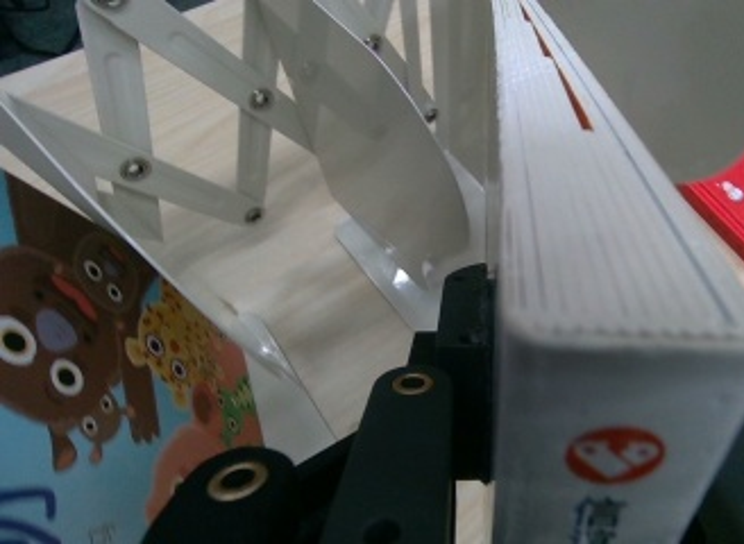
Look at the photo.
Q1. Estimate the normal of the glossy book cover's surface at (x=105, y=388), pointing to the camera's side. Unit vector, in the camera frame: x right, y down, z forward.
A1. (0.92, -0.38, -0.12)

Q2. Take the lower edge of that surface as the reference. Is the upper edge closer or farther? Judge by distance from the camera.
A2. farther

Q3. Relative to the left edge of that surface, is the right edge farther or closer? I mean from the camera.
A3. farther

